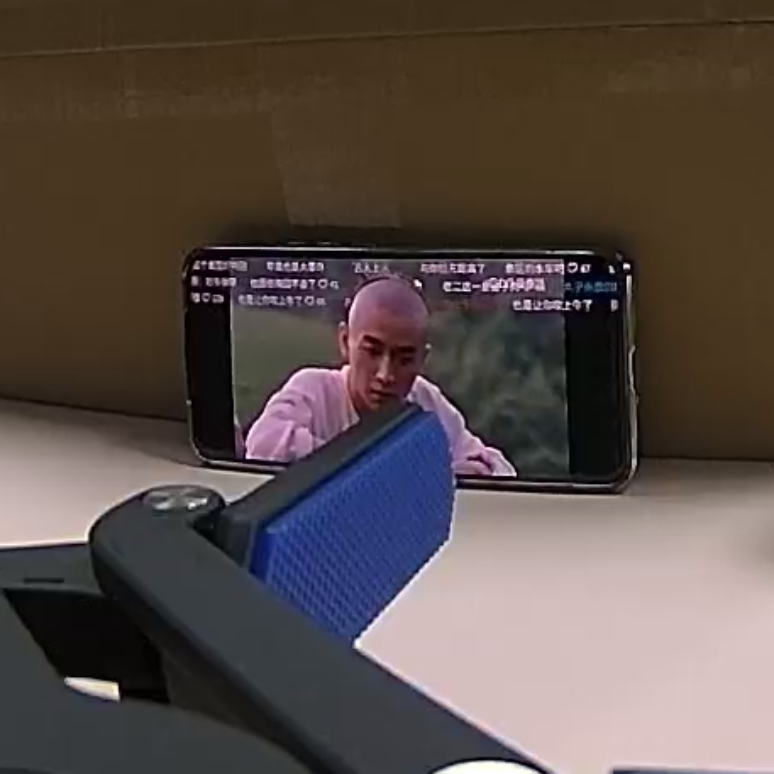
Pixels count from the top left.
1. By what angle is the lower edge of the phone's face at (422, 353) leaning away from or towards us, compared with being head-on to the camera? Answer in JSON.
{"direction": "away", "degrees": 5}
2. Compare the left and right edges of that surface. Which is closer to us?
Right.
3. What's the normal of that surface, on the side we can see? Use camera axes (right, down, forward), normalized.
(-0.42, 0.11, -0.90)
